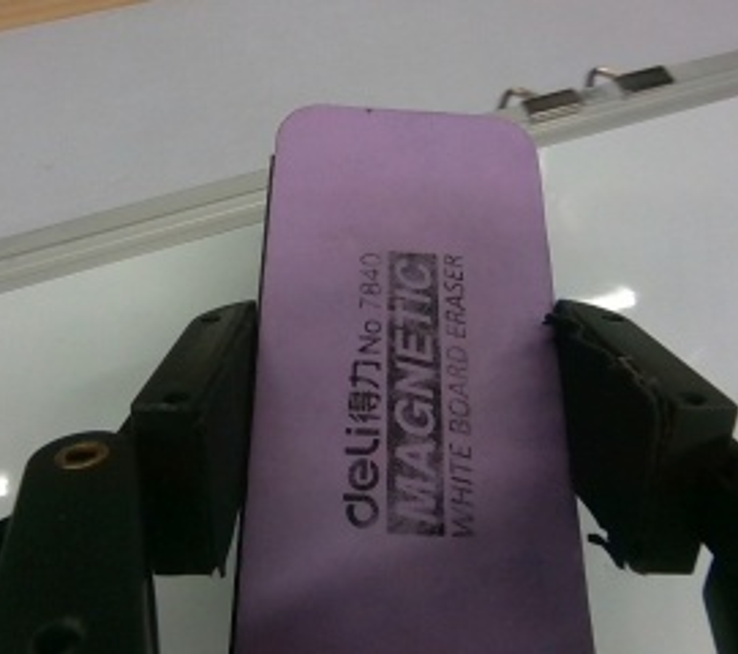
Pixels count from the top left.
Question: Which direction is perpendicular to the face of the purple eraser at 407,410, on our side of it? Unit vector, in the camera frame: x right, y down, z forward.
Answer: (0.09, -0.38, -0.92)

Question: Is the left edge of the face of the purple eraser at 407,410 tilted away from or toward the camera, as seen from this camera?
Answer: Toward

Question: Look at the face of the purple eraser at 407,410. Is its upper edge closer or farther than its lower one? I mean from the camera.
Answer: Farther

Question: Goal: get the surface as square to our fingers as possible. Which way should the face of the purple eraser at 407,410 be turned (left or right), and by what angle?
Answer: Turn it 4° left

